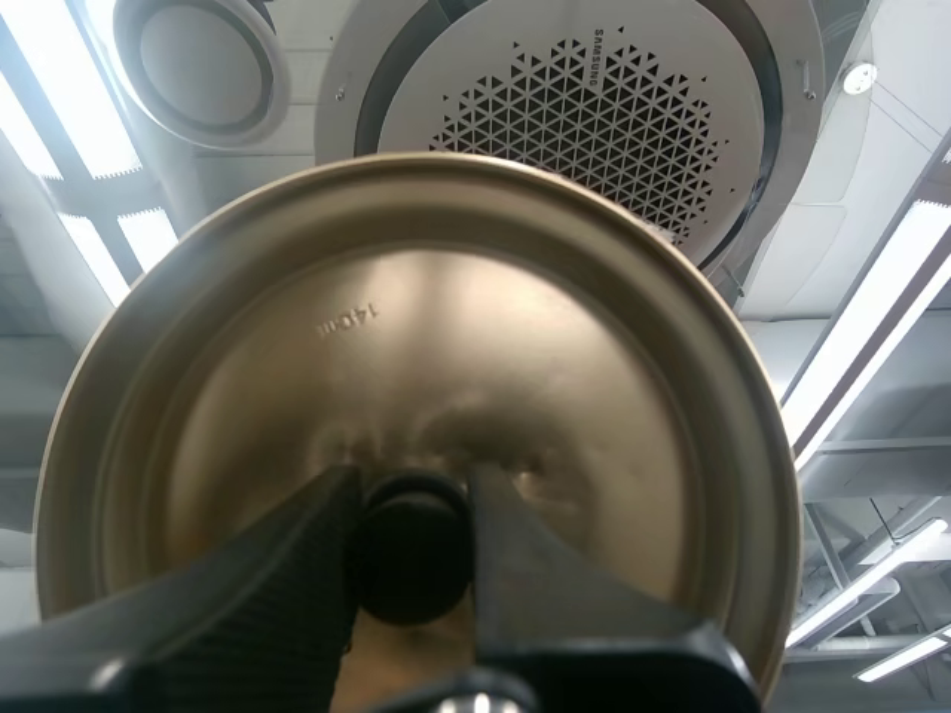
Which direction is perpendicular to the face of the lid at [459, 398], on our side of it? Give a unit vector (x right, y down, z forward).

(-0.03, -0.03, -1.00)

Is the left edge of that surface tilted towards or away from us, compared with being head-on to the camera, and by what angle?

Away by 3 deg

